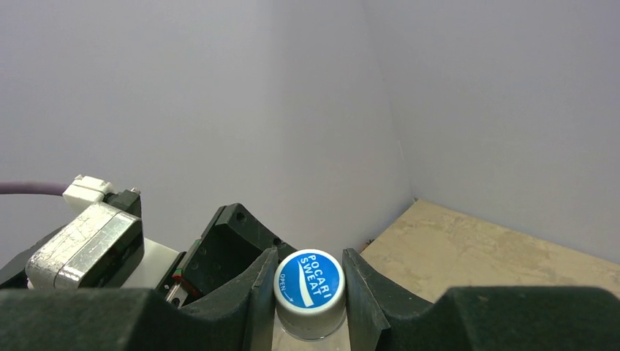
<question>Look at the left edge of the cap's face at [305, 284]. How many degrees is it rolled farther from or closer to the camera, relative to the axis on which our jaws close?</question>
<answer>Farther from the camera by 7 degrees.</answer>
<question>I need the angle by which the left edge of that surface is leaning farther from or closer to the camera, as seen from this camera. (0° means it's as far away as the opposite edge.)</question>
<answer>Farther from the camera by 9 degrees.</answer>
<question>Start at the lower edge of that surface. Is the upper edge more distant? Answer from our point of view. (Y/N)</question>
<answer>Y</answer>
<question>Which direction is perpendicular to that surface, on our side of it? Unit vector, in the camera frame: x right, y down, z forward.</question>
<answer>x=-0.13, y=-0.72, z=-0.68</answer>
